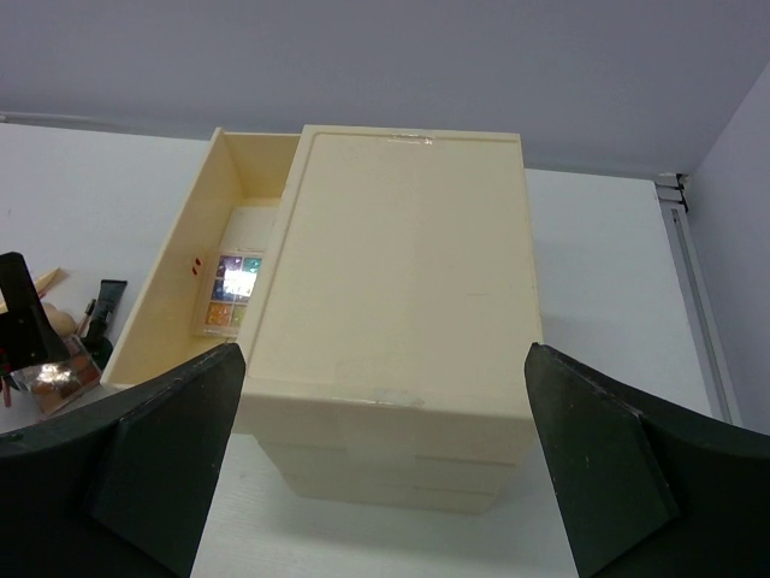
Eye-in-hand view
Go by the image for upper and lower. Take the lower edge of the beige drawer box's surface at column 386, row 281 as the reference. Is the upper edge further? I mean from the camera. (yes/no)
Yes
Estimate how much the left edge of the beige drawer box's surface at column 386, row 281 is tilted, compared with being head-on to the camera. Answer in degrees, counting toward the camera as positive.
-2
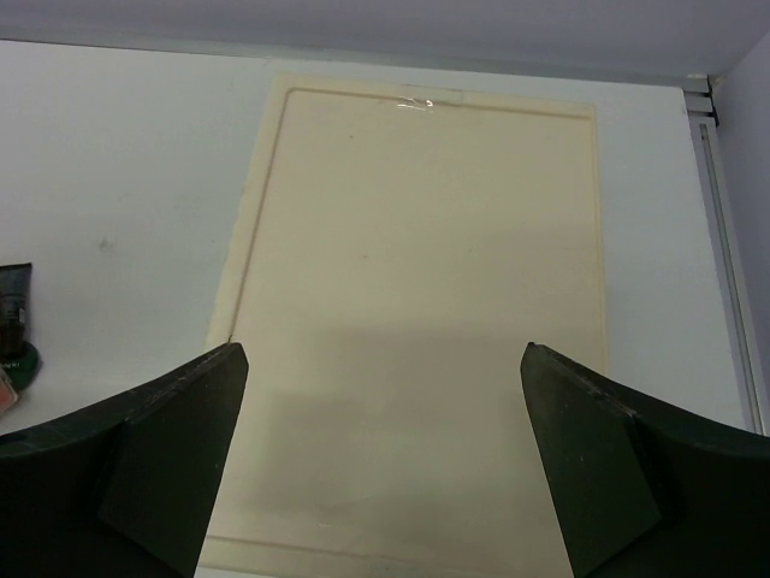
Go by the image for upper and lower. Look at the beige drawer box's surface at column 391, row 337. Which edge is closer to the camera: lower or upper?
Lower
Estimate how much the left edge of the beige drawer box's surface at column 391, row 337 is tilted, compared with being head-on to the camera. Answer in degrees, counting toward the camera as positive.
1
